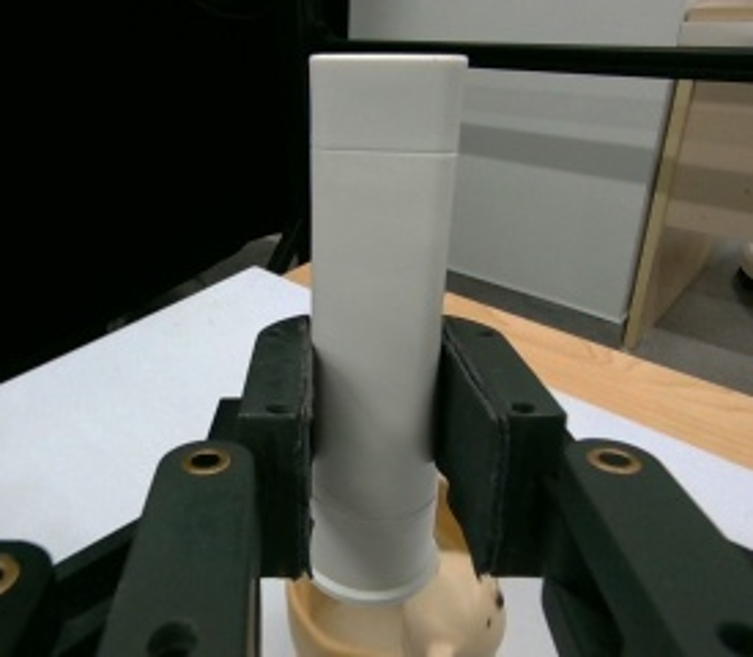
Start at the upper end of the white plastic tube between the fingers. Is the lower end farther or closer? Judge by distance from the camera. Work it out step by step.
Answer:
Ends: lower 376,604; upper 382,54
Axis, upper to lower (right, down, forward): (-0.01, 0.93, 0.37)
Result: Farther.
